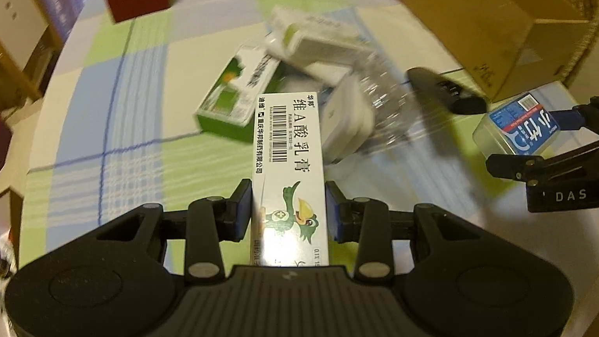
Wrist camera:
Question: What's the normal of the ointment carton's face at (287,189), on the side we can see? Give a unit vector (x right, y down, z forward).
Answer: [-0.02, -0.39, -0.92]

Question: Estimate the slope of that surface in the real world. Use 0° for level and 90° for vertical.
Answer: 6 deg

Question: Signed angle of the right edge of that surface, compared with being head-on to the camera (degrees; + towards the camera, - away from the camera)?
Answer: 3

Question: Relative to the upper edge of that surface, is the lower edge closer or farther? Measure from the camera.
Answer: closer

